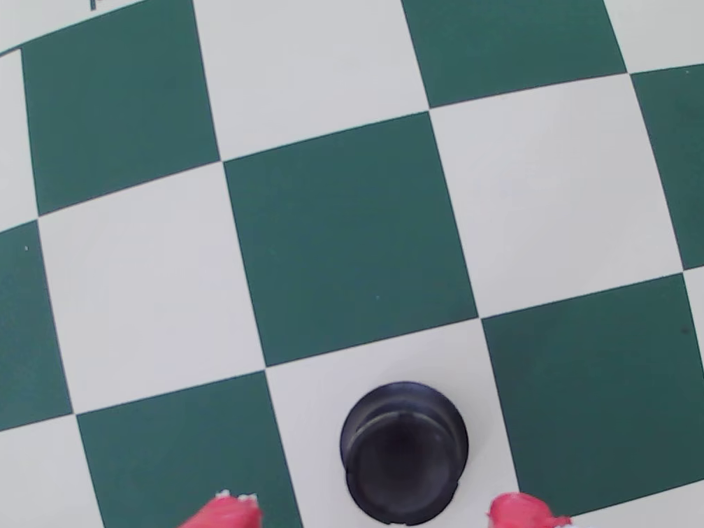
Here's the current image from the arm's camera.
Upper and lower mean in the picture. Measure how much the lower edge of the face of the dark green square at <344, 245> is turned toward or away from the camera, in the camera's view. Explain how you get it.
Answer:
Normal (right, down, forward): [-0.08, -0.09, -0.99]
Result: toward by 6 degrees
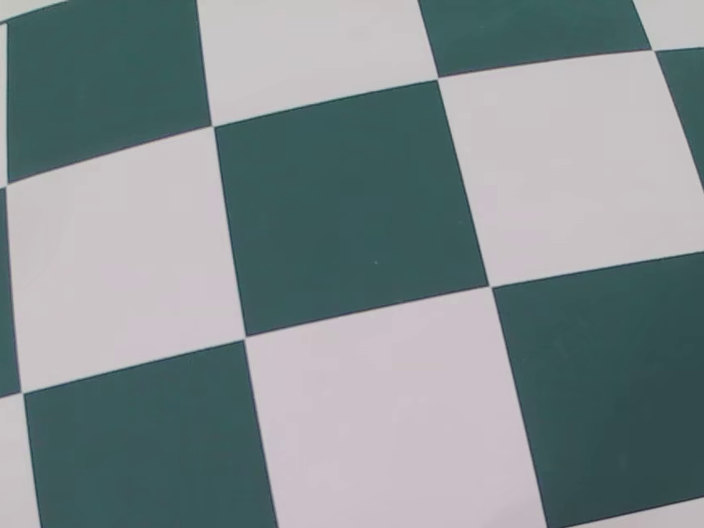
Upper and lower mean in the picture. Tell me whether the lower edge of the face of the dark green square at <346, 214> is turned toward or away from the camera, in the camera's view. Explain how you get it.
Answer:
Normal (right, down, forward): [-0.08, -0.32, -0.94]
Result: toward
